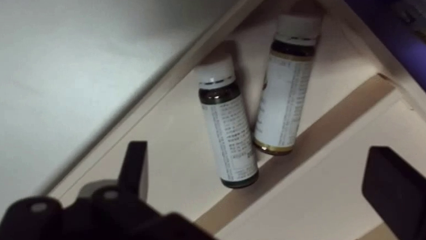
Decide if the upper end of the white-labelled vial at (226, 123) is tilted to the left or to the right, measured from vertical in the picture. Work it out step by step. Ends: upper (211, 60); lower (241, 187)
Result: to the left
